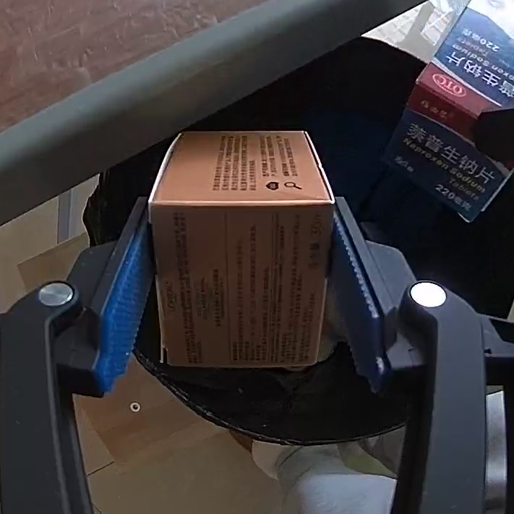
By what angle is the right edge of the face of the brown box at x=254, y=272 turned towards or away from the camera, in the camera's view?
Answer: away from the camera by 3°
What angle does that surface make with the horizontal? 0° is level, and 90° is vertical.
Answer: 42°
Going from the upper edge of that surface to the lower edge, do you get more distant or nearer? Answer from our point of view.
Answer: more distant
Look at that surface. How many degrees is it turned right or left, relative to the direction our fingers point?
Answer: 0°
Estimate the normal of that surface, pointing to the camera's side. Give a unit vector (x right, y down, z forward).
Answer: [0.05, 0.54, -0.84]
